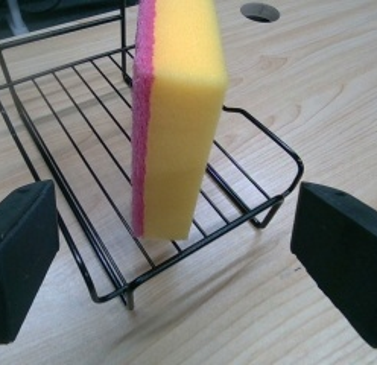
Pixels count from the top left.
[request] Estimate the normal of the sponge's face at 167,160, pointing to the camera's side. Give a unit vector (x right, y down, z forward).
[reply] [0.05, 0.81, -0.59]
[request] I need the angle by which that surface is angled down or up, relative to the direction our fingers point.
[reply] 36 deg down.
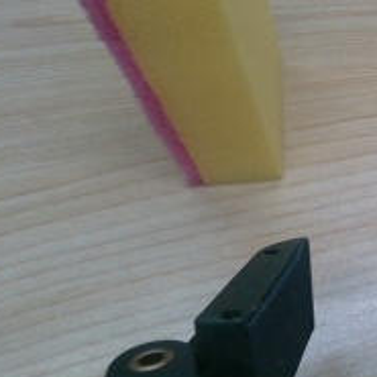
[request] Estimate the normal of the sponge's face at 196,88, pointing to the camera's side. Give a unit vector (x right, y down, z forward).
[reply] [-0.12, 0.77, -0.63]
